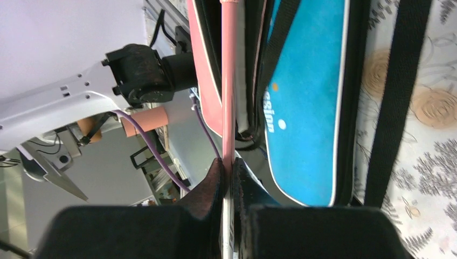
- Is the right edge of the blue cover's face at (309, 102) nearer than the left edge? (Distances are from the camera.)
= Yes.
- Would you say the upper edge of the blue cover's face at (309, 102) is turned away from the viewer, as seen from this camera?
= No.
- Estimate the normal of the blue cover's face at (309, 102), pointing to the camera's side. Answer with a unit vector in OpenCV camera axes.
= (-0.80, 0.31, -0.51)
